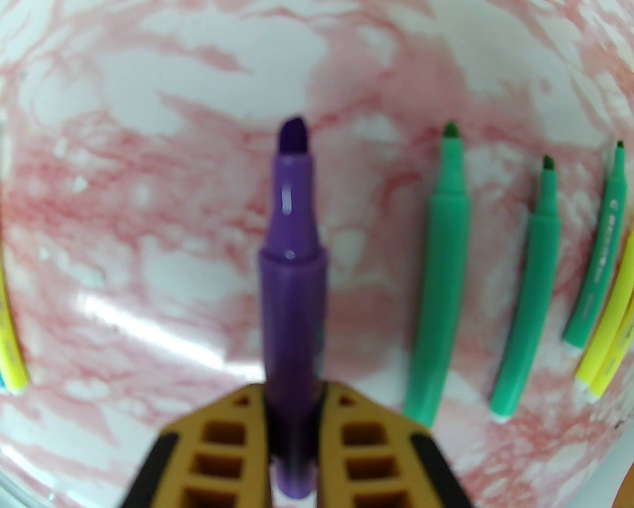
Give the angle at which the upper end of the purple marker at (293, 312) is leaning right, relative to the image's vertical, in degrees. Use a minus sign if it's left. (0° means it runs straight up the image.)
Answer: -1
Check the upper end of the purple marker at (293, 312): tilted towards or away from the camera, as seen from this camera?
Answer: Towards the camera.
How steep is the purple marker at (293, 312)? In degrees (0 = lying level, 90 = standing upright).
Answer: 8 deg.
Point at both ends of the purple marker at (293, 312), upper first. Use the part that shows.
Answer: (292, 117) and (296, 498)
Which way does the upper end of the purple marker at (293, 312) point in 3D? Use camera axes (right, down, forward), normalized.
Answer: (0.01, -0.95, -0.32)
